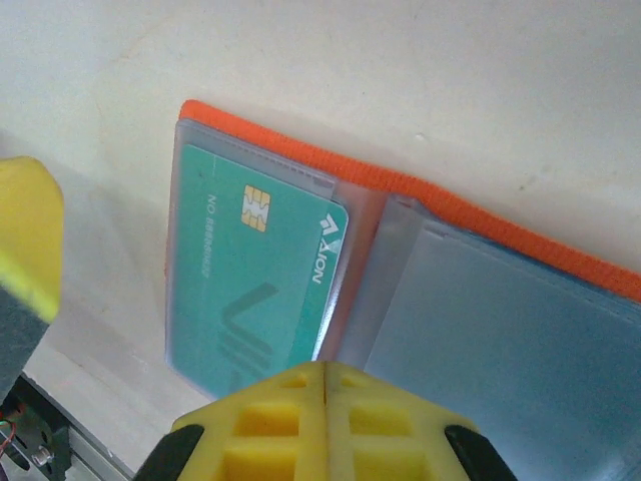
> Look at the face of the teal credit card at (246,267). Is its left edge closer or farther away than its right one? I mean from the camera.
farther away
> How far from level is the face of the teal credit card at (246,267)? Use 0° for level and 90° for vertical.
2 degrees
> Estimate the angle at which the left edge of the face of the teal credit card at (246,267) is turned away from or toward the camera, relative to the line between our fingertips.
away by 29 degrees
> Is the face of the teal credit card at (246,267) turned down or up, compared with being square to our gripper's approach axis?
up
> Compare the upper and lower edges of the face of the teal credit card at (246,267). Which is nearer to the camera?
upper
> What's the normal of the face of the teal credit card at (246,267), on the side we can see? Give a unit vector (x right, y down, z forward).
x=-0.49, y=0.27, z=-0.83
